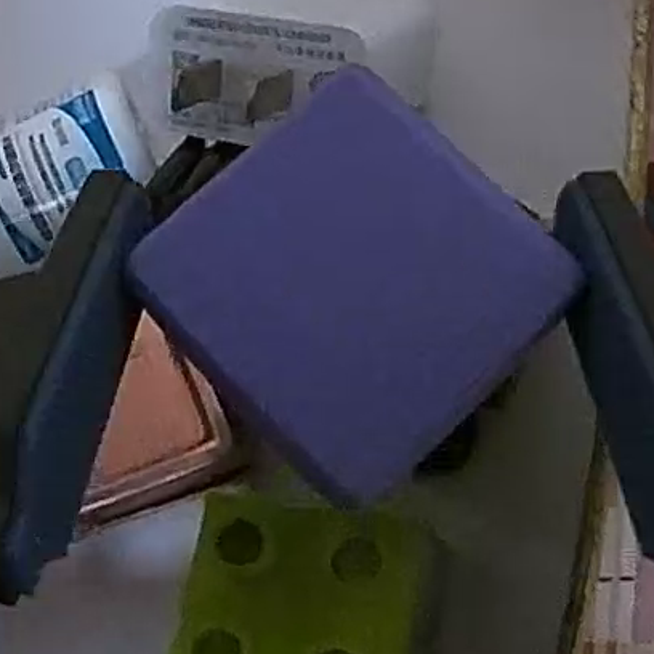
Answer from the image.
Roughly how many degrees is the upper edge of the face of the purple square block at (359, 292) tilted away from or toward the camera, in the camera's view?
away from the camera by 16°
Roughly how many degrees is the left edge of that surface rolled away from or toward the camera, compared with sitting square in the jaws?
0°
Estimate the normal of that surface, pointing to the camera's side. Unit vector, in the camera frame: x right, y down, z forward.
[-0.02, -0.24, -0.97]
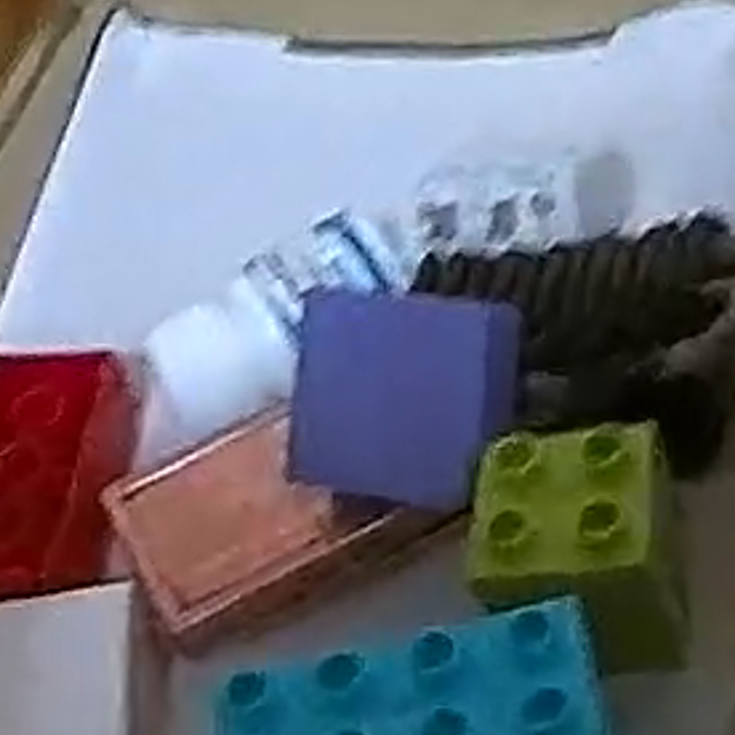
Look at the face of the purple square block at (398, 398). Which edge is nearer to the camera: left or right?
the right edge
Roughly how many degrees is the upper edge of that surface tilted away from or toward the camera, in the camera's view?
toward the camera by 3°
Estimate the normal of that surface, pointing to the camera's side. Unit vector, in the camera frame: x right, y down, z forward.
[-0.40, 0.02, -0.92]
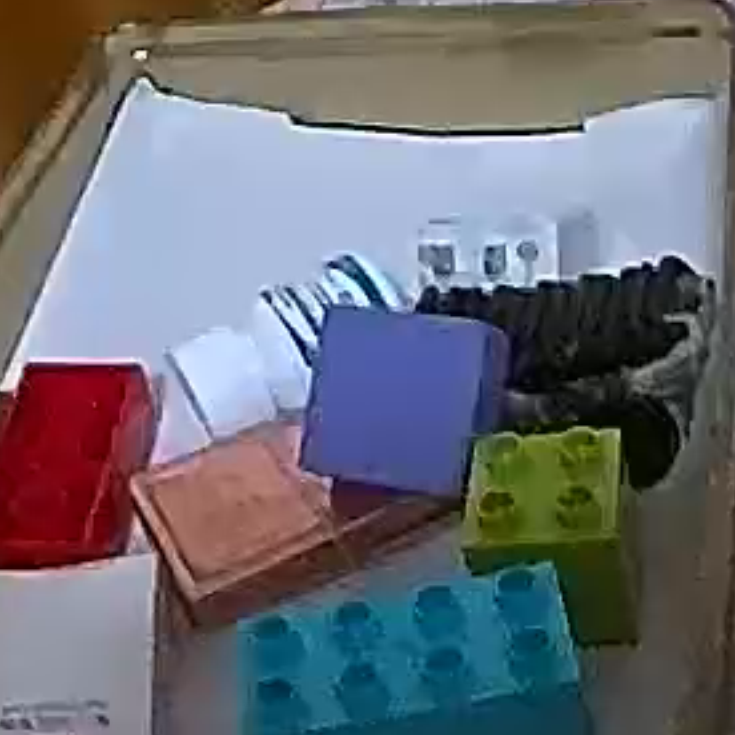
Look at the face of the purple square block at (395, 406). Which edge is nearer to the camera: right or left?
the right edge
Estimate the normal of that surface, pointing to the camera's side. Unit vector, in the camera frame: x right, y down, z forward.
[-0.36, -0.07, -0.93]
